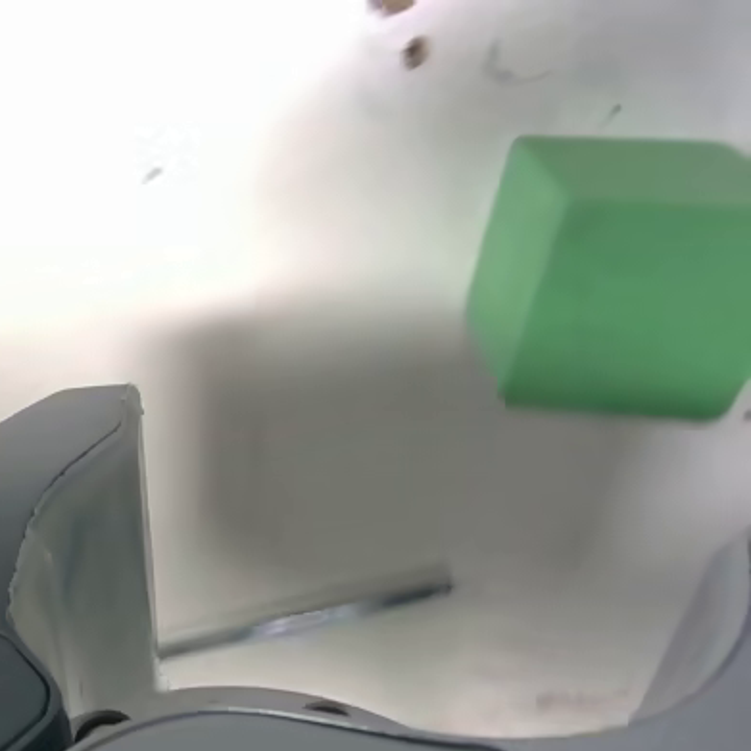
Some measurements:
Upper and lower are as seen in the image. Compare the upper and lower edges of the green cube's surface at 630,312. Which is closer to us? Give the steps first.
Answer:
Normal (right, down, forward): [0.06, 0.52, -0.85]
Result: The upper edge.
